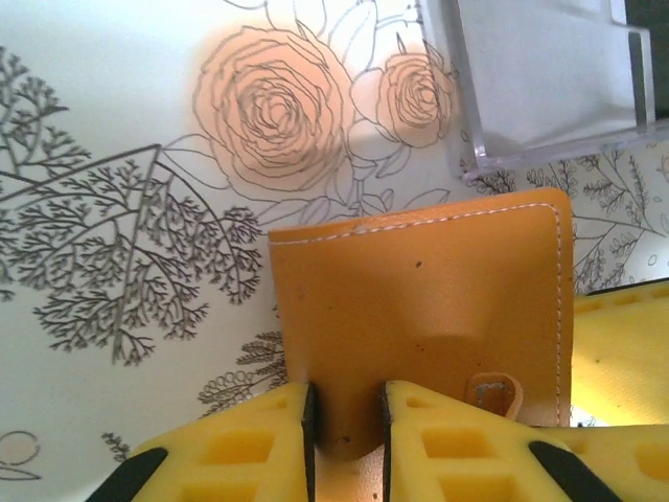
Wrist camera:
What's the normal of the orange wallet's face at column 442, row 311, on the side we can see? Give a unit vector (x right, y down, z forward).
x=0.17, y=0.19, z=-0.97
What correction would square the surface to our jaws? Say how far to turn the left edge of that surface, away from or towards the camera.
Turn it 11° away from the camera
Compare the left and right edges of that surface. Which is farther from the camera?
The right edge
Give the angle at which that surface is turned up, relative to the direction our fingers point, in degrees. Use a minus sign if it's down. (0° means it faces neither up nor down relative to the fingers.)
15
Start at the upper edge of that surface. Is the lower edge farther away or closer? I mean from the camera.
Farther away
